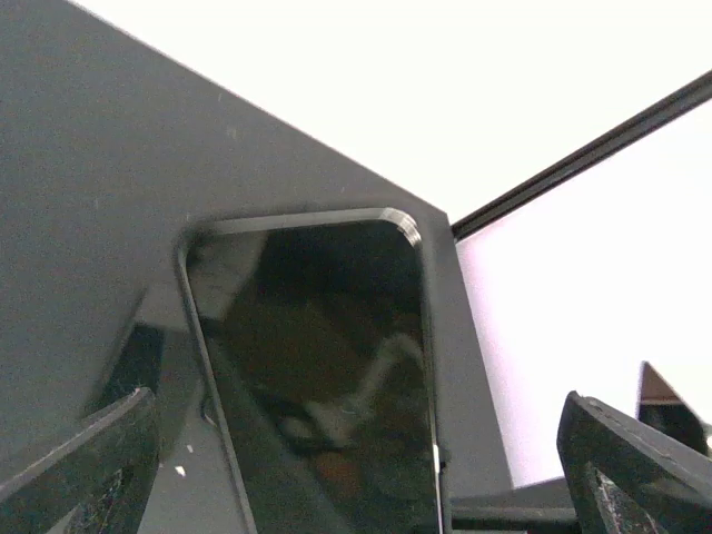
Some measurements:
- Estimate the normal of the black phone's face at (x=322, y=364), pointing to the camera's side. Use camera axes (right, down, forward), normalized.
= (-0.14, 0.38, -0.92)
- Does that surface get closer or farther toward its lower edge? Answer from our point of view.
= farther
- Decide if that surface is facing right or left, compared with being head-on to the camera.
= left
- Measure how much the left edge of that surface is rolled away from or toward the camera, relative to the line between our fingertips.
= 7° away
